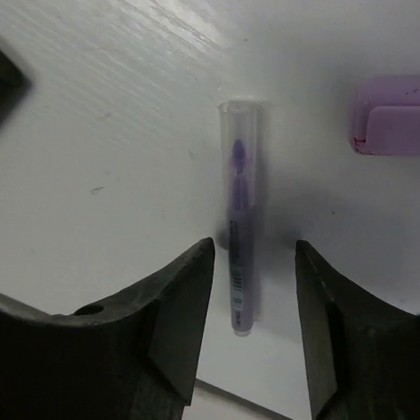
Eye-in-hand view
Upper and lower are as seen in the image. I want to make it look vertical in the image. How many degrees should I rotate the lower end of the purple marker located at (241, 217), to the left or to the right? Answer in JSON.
{"turn": "left", "degrees": 1}
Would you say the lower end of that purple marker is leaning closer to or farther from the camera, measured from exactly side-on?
farther
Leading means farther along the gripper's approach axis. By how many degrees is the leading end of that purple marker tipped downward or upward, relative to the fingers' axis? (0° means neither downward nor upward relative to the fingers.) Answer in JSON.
{"direction": "up", "degrees": 71}
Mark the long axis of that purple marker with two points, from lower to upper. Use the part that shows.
(243, 335) and (238, 101)
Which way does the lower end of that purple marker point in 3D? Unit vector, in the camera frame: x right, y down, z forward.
[0.06, 0.85, 0.53]
